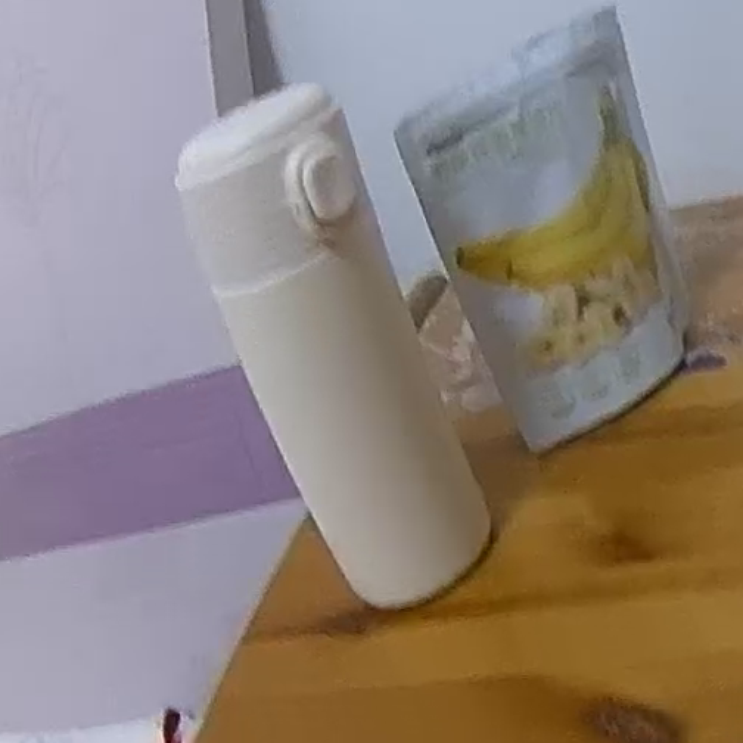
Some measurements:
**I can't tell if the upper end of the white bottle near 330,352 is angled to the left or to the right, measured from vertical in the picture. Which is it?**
Left.

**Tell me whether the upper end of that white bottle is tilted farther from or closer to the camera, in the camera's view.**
Closer.

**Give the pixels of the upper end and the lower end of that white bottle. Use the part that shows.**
260,98 and 427,598

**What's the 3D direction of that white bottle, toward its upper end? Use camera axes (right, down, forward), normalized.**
x=-0.32, y=-0.85, z=-0.42

